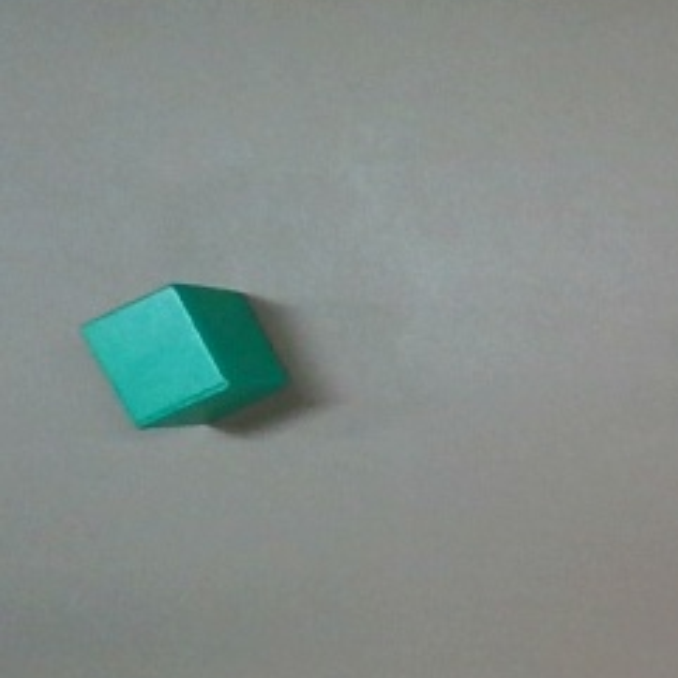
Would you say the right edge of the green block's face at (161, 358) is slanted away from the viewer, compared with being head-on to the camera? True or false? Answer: False.
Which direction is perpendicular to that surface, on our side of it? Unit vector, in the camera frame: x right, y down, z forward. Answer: [-0.49, -0.01, -0.87]
